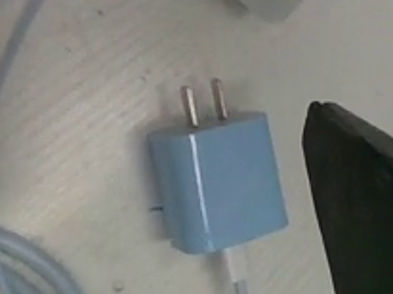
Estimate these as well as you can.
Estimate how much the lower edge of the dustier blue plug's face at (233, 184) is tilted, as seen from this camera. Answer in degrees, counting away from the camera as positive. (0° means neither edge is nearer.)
7

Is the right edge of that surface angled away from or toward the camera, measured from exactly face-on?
away

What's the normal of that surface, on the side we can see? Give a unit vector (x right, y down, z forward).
x=0.40, y=0.07, z=-0.92

